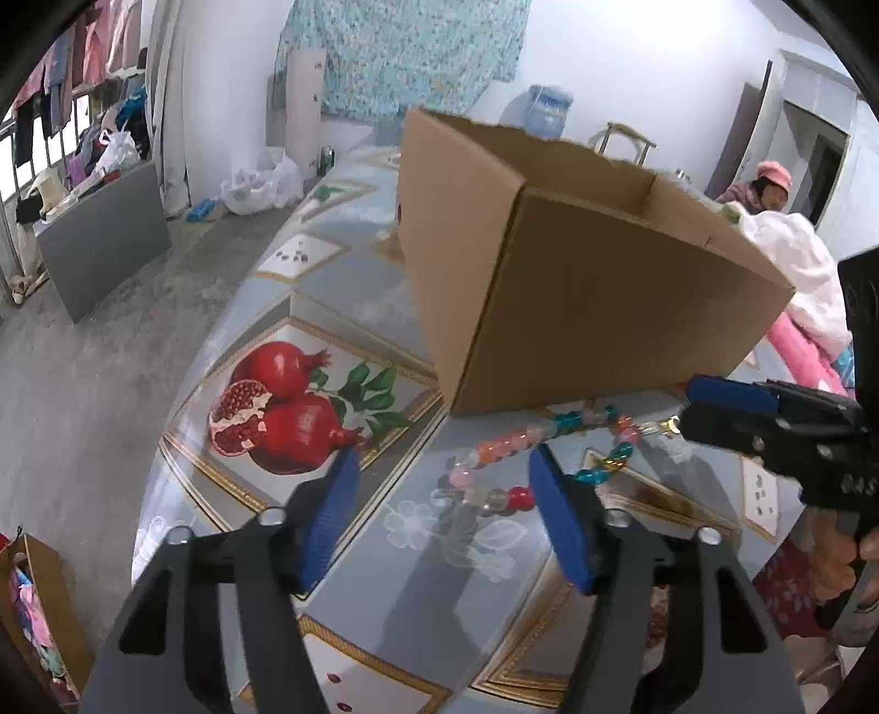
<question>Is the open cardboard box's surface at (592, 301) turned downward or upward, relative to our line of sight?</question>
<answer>Downward.</answer>
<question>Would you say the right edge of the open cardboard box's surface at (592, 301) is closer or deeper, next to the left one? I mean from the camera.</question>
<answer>Deeper.</answer>
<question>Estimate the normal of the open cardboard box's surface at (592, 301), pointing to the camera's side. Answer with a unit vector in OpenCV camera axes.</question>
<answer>x=0.19, y=0.75, z=-0.63</answer>
